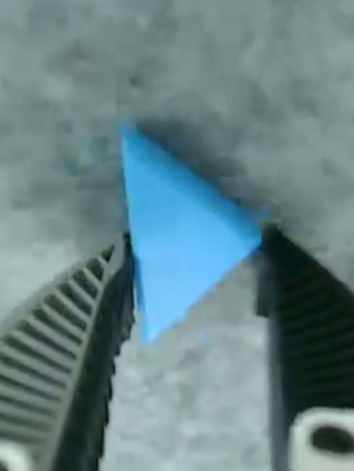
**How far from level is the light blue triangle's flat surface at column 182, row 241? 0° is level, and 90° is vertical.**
4°

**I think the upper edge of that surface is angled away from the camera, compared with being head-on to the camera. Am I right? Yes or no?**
No

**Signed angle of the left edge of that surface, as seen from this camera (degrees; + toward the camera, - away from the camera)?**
-2

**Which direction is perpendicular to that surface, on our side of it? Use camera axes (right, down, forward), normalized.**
(-0.03, 0.49, -0.87)

